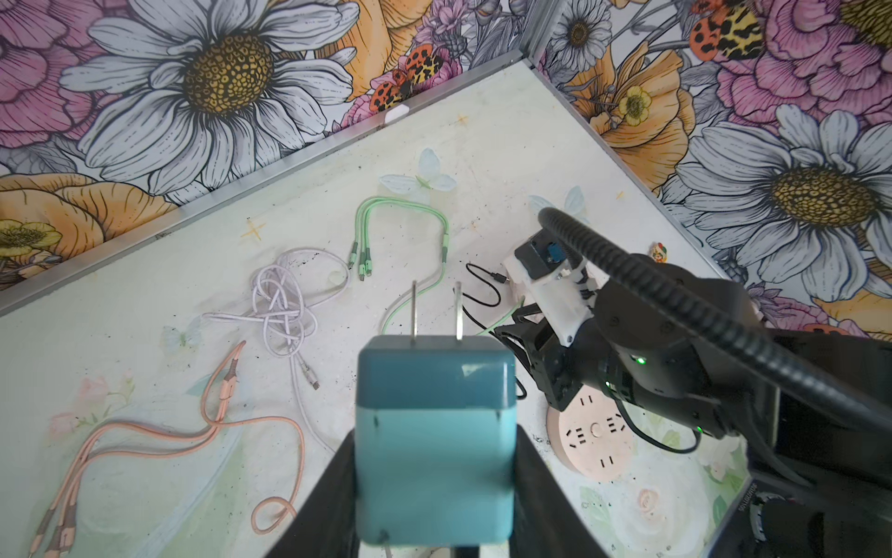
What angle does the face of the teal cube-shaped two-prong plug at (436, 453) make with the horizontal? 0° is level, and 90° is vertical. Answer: 22°
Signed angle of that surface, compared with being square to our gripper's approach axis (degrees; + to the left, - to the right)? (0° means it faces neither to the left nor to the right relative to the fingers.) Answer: -2
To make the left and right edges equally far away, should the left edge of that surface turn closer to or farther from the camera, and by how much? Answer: Turn it 4° farther from the camera
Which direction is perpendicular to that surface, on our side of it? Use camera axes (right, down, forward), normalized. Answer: [0.08, 0.04, -1.00]
